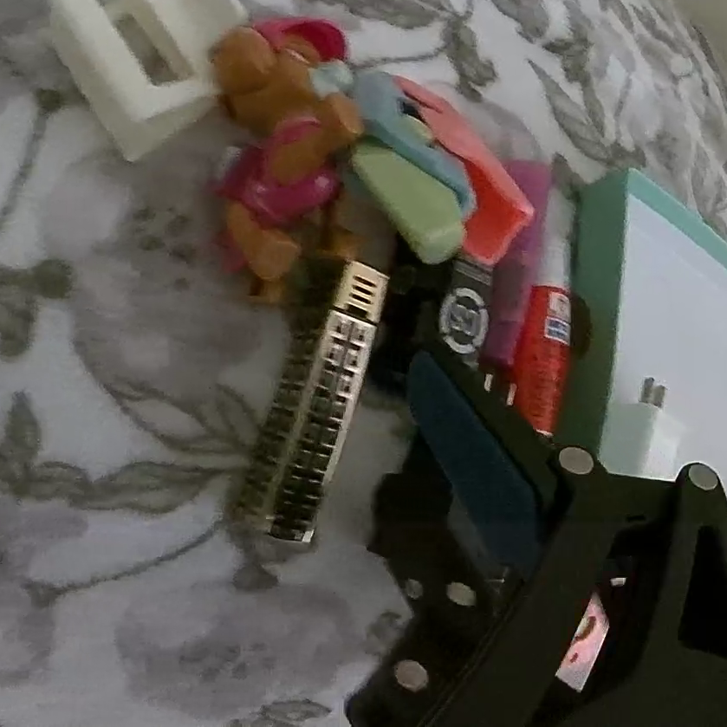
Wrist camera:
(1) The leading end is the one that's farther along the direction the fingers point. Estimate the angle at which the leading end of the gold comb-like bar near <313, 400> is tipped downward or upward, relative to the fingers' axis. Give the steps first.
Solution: Ends: upper <348, 260>; lower <269, 537>
Axis, lower to upper (right, down, forward): [0.22, -0.96, 0.18]
Fingers: [-0.31, -0.54, 0.78]
Result: Up by 51°.
